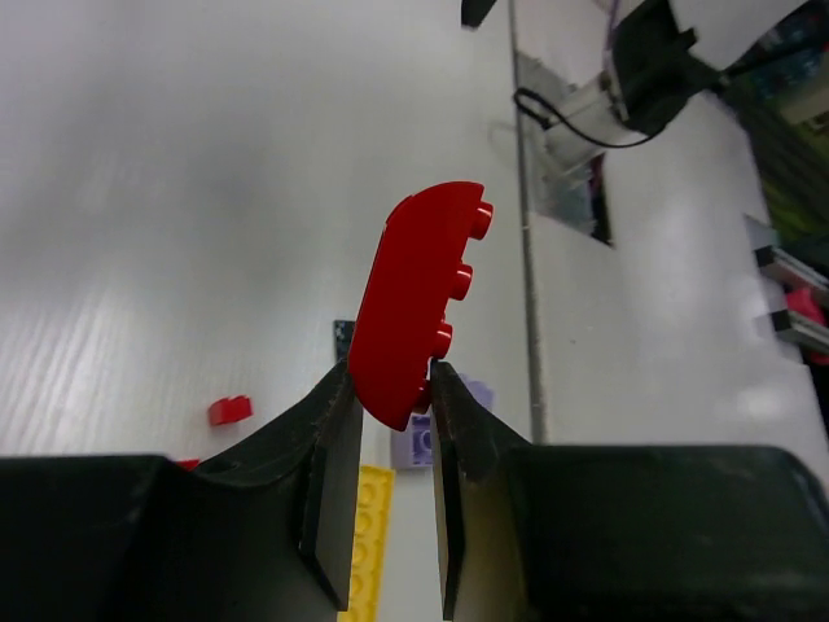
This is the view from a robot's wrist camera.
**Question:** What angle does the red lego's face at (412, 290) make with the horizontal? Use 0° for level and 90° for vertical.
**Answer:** 45°.

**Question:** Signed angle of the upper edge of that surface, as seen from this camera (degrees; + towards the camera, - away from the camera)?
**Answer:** 7

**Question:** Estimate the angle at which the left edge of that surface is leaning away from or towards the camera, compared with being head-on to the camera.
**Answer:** 1° away.

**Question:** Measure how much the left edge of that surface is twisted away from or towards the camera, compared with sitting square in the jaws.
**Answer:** 1° away.

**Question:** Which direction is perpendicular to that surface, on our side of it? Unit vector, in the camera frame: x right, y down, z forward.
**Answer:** (-0.02, 0.16, -0.99)

